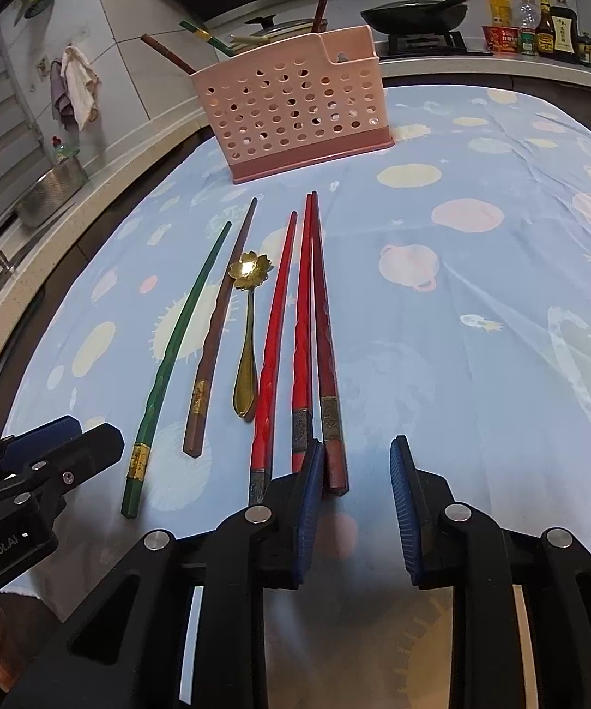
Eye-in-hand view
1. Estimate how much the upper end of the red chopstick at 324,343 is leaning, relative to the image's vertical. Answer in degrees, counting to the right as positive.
-5
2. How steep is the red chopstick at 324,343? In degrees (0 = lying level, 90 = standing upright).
0°
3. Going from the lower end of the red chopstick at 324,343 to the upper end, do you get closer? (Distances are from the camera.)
No
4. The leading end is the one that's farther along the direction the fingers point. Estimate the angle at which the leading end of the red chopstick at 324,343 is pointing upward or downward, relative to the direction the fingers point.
40° up
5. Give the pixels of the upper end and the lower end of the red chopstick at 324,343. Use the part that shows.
314,191 and 339,495
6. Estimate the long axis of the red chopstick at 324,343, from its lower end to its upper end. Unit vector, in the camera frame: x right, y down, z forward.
[-0.02, -0.79, 0.61]
